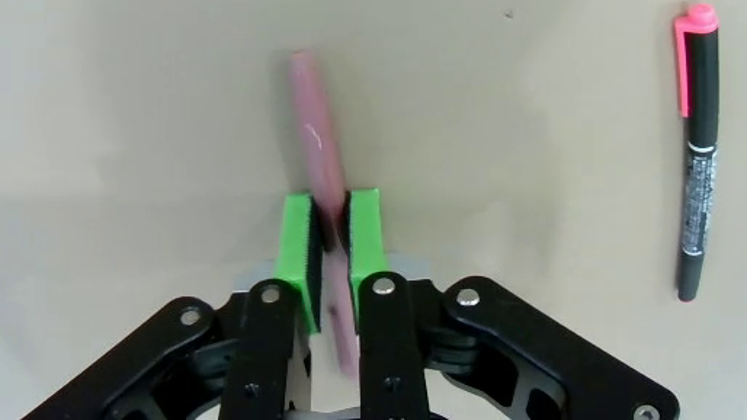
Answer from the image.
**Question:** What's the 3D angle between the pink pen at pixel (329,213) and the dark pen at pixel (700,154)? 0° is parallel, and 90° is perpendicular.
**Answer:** 15 degrees

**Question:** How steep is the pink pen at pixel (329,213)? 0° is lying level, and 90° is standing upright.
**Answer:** 2 degrees

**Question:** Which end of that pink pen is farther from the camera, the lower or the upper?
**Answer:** lower

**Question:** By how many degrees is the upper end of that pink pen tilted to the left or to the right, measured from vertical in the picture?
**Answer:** 8 degrees left

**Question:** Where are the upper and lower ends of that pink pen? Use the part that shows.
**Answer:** (307,50) and (351,376)

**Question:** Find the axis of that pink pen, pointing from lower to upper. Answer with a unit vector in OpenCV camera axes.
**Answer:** (-0.07, -0.80, -0.59)

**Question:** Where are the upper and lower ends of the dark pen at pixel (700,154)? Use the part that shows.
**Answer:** (695,6) and (687,301)

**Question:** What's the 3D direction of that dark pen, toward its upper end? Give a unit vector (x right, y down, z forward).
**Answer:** (-0.32, -0.73, -0.60)

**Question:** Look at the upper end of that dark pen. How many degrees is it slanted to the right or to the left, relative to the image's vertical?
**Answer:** 2 degrees right

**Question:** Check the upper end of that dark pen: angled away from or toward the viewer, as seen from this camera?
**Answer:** toward

